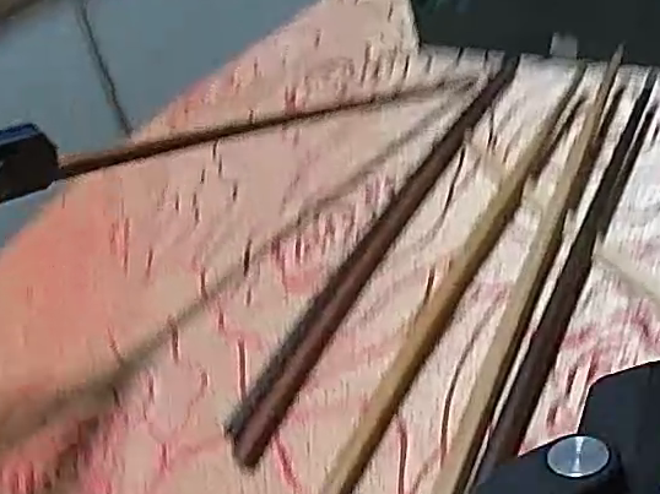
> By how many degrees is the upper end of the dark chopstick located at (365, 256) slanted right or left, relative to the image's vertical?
35° right
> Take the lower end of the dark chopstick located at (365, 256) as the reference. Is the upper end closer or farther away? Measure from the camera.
farther away
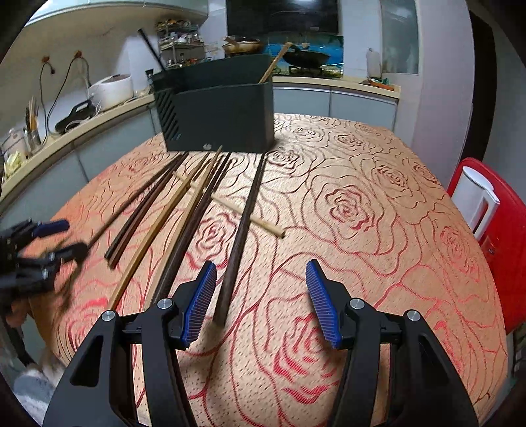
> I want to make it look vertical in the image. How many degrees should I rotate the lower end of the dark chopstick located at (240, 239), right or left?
turn it 15° right
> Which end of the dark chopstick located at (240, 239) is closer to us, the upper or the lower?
lower
